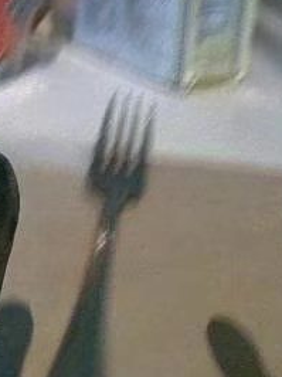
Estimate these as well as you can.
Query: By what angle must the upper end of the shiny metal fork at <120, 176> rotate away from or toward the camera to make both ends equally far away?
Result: turn it 66° toward the camera
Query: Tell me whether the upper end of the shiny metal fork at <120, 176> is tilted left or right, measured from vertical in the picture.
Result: right
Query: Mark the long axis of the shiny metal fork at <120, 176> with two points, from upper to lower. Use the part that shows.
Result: <146, 100> and <94, 253>
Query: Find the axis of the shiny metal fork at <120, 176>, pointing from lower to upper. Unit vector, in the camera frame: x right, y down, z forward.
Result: (0.11, -0.44, 0.89)
